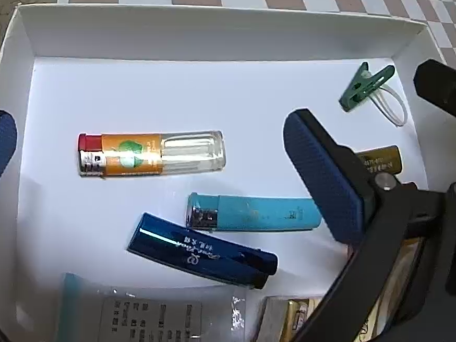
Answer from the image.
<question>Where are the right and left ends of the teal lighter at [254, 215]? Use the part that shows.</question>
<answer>[322, 210] and [186, 213]</answer>
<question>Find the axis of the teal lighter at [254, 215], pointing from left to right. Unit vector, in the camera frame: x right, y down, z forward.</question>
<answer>(0.95, 0.08, 0.32)</answer>
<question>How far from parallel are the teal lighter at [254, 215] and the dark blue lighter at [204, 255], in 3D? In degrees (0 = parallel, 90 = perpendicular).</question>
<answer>17 degrees</answer>
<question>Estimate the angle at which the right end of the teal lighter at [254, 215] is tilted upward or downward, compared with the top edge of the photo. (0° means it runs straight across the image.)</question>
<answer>upward by 1 degree</answer>
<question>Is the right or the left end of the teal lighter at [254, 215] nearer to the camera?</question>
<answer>the left end</answer>
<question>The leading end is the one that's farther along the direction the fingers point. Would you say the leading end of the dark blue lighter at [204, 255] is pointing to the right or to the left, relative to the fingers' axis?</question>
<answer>to the left</answer>
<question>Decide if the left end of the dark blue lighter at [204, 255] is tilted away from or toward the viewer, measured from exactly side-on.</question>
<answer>toward the viewer</answer>
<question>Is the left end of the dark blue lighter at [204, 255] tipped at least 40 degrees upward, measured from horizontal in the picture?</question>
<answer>no</answer>
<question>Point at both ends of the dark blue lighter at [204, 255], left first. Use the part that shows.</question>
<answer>[135, 230] and [275, 273]</answer>
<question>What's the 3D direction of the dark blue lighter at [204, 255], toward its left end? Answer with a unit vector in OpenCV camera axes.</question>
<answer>(-0.90, -0.36, -0.24)</answer>
